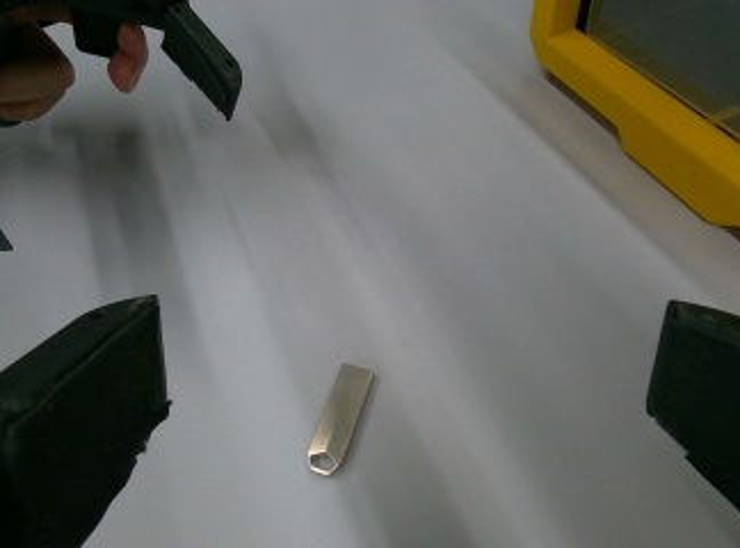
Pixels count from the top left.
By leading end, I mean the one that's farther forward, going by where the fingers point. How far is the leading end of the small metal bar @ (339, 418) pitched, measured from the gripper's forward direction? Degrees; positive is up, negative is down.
41
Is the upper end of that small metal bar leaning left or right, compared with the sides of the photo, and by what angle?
22 degrees right
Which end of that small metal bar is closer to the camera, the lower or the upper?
Lower
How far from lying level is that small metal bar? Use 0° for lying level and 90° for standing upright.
1 degree
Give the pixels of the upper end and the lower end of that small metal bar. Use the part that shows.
(360, 367) and (318, 473)
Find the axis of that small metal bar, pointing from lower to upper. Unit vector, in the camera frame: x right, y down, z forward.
x=0.34, y=-0.80, z=0.49
